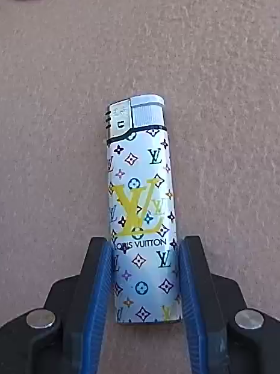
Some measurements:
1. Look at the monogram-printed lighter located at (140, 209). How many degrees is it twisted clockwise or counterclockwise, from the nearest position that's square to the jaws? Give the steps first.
Ends: upper (130, 95); lower (150, 323)
Axis, lower to upper (right, down, forward): [-0.08, -0.96, 0.27]
Fingers: [0.01, -0.34, 0.94]
Result: counterclockwise by 6°
